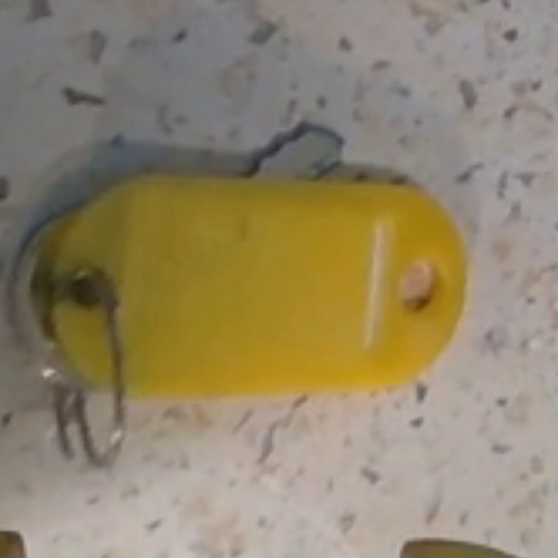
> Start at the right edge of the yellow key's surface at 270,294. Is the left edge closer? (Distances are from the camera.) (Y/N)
Y
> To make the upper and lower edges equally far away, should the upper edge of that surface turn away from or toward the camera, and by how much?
Turn it 8° away from the camera.
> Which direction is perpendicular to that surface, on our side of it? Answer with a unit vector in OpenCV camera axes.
[0.50, 0.12, -0.86]
